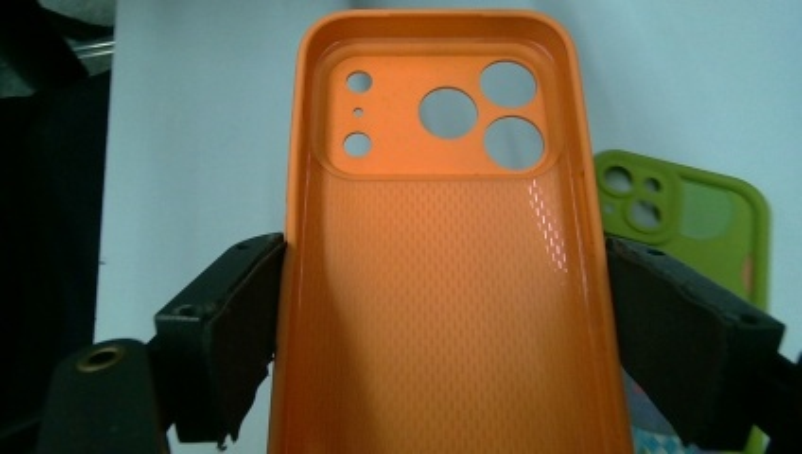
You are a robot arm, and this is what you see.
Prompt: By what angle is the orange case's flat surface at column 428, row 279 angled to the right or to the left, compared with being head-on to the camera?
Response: To the right by 4 deg.

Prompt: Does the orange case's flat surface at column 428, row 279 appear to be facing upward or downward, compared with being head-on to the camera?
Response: Upward.

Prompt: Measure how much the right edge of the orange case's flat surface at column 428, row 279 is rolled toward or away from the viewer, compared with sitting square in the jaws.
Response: 0 deg.

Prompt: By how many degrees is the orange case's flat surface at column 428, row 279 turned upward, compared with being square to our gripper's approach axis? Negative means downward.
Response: 34

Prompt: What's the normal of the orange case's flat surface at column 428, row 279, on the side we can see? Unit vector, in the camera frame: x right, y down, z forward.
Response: [0.01, -0.29, -0.96]

